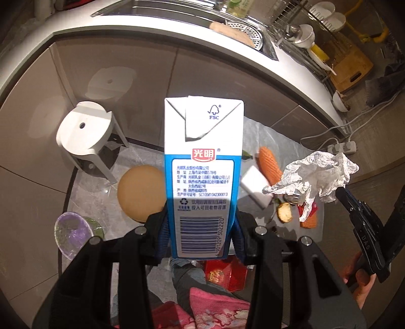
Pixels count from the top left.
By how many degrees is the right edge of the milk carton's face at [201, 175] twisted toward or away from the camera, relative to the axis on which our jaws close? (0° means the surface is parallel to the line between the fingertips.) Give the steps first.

Normal (right, down, forward): [0.08, 0.24, -0.97]
Line between the fingertips: [1.00, 0.01, 0.03]
Result: 3° away

